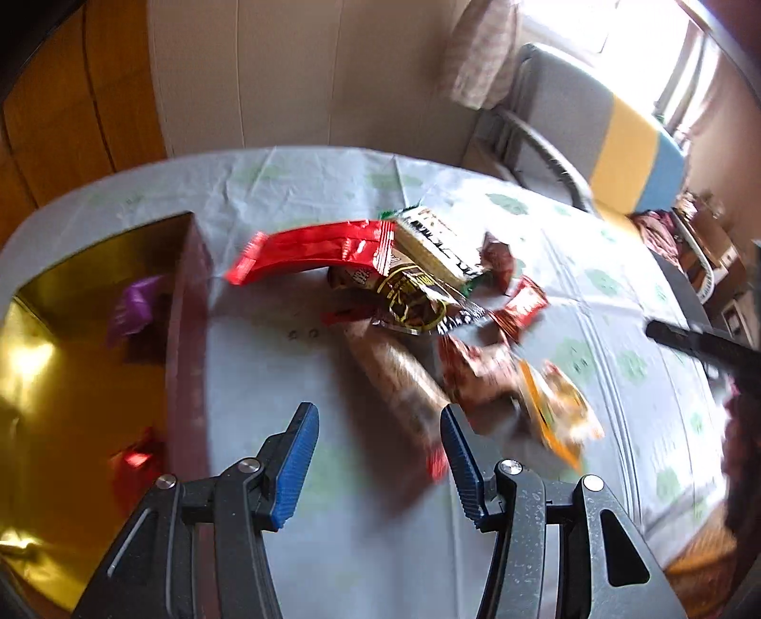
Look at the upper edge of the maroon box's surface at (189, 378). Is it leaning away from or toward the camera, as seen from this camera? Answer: away from the camera
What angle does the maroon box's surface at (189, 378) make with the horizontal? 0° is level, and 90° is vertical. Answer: 88°
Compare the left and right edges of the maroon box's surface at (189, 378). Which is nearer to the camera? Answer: the left edge
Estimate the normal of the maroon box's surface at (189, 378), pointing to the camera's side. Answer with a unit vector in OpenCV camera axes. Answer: (0.95, -0.12, 0.30)
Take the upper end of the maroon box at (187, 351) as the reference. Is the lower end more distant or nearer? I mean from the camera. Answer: nearer
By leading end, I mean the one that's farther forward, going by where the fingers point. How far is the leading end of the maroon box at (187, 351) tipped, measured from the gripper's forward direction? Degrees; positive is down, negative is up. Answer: -49
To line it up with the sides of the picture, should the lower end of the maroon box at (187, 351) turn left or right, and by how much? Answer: turn it 2° right
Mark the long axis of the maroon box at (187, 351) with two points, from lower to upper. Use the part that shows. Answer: (195, 479) and (202, 224)
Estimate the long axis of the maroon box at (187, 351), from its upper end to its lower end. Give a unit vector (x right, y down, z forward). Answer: (0.26, 0.83, -0.49)
